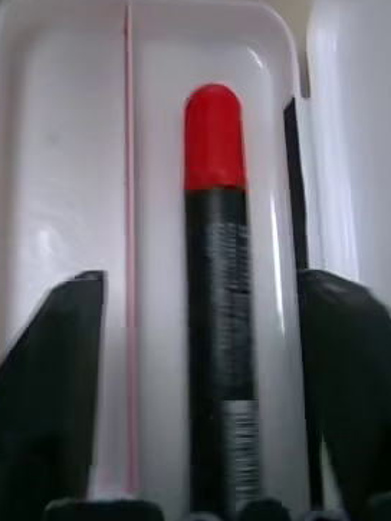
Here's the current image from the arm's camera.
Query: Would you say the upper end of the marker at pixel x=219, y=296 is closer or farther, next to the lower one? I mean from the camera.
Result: farther
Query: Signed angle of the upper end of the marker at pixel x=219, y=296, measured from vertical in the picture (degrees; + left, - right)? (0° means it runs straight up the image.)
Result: 1
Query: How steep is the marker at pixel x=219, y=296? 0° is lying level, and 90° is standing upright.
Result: 1°
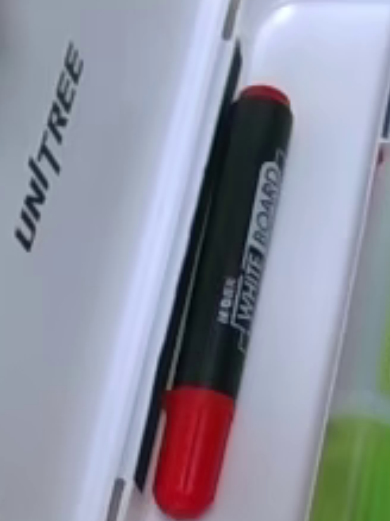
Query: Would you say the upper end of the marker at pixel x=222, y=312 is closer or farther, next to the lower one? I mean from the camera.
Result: farther
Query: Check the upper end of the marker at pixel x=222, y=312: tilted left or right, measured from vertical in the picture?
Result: right
